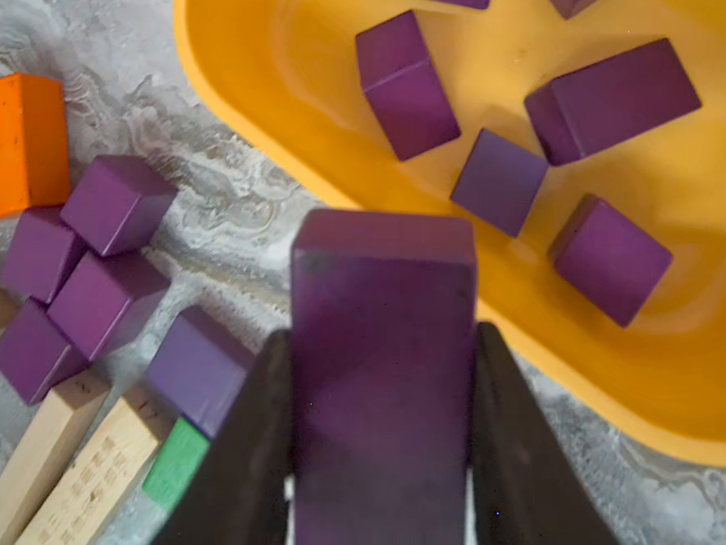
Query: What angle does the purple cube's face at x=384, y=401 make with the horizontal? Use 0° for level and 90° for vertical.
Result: 21°
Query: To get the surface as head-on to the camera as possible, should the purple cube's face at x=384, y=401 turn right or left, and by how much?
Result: turn it right by 3°
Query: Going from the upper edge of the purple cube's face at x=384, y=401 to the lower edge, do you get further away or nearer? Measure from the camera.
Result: further away
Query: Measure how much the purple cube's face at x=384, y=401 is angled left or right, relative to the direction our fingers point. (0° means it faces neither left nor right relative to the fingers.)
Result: left by 3°
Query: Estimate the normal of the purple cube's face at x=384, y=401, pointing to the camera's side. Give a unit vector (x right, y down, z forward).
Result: (-0.08, 0.48, -0.87)
